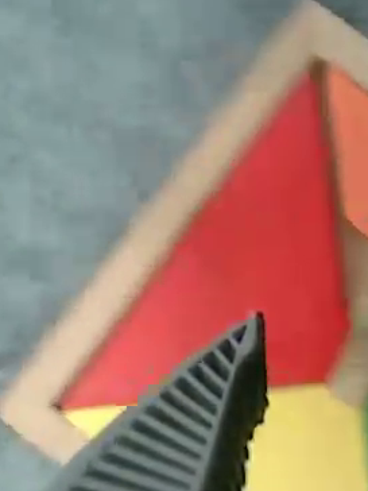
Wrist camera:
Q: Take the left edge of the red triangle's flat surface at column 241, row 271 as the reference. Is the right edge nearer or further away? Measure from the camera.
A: nearer
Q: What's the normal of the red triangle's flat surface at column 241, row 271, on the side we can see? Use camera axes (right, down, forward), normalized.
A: x=-0.32, y=-0.03, z=-0.95
